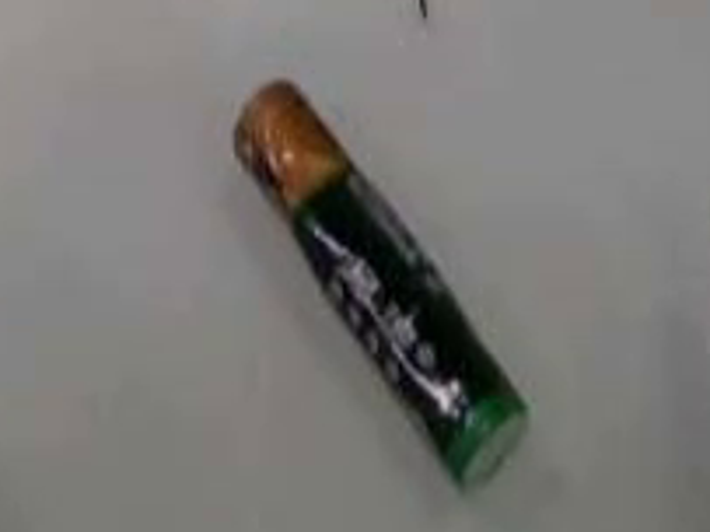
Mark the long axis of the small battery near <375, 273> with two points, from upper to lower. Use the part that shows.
<253, 96> and <503, 459>
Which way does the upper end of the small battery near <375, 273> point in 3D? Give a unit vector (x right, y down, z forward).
x=-0.61, y=-0.68, z=0.40
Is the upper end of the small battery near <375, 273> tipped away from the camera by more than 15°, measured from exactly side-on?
yes
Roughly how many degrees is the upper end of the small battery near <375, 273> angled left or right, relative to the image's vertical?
35° left
